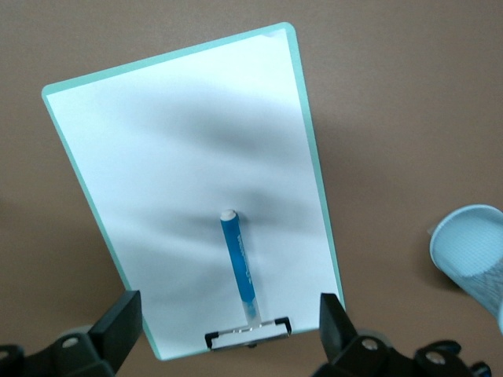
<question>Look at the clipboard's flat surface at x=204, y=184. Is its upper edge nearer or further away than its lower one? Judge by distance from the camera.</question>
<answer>nearer</answer>
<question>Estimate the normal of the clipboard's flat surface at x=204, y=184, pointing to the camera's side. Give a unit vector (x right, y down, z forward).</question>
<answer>[0.01, 0.29, -0.96]</answer>
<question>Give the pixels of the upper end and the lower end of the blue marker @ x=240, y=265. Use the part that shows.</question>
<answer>x=227, y=210 and x=254, y=325</answer>
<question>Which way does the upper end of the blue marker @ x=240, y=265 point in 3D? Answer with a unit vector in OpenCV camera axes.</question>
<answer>[-0.18, -0.91, -0.37]</answer>
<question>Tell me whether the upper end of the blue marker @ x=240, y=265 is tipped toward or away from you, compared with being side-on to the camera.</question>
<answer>toward me</answer>
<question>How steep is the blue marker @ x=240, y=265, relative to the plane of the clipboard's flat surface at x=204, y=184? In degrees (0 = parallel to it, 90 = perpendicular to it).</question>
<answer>5 degrees</answer>
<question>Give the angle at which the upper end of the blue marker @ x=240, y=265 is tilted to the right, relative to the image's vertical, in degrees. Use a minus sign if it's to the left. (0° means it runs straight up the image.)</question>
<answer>-13</answer>
